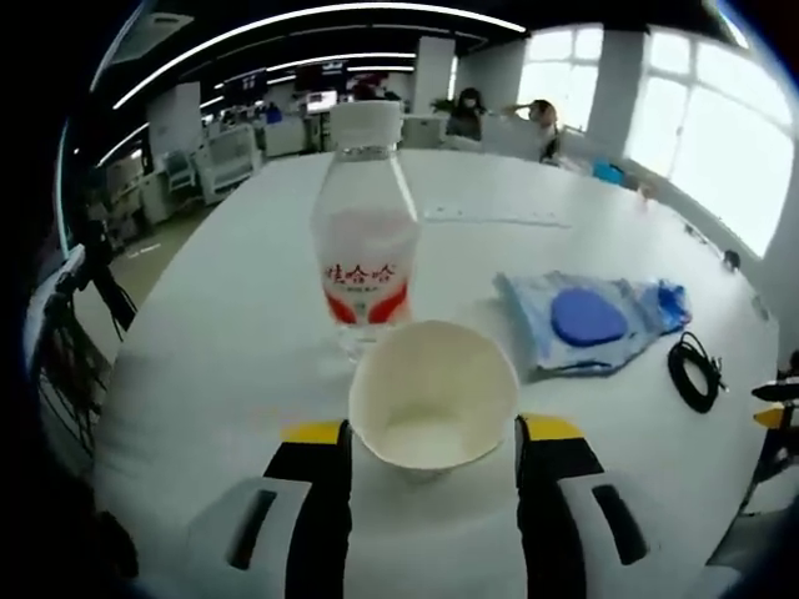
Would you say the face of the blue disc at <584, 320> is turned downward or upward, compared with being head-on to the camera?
up
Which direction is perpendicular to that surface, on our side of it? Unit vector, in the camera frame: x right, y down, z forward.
(0.03, -0.69, -0.72)
